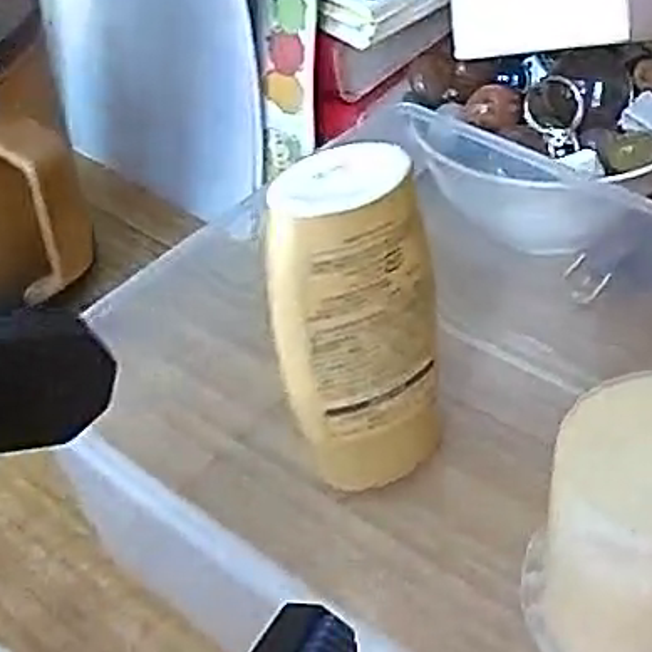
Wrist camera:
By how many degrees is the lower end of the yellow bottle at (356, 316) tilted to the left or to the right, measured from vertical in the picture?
5° to the right.
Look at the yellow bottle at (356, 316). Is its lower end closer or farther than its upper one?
Farther.
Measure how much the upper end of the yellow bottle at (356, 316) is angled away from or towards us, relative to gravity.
4° away from us.
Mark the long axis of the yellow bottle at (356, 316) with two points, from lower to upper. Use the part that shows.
(374, 488) and (344, 144)
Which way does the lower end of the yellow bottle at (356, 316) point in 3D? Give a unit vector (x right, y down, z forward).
[0.09, 0.78, 0.61]
